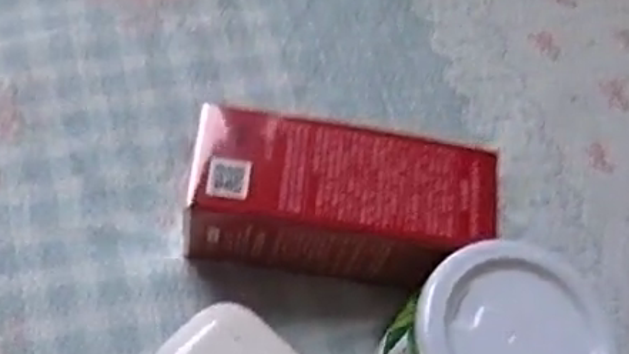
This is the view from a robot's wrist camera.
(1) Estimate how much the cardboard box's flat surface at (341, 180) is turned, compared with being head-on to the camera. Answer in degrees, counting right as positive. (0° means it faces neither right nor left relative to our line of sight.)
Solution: 11
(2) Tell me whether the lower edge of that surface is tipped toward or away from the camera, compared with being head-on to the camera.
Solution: toward the camera
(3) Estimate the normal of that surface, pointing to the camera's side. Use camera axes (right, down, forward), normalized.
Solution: (0.15, -0.45, -0.88)
